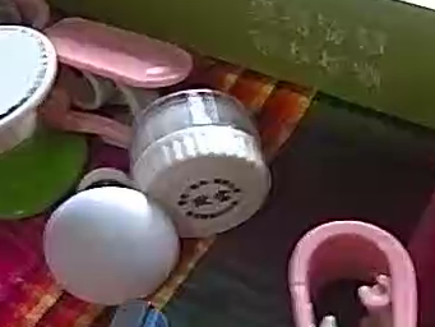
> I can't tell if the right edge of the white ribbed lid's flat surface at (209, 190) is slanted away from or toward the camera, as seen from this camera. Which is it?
away from the camera
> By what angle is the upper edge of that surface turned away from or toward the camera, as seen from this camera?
toward the camera by 48°
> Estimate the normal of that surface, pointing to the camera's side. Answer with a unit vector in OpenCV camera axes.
(0.20, 0.71, -0.68)
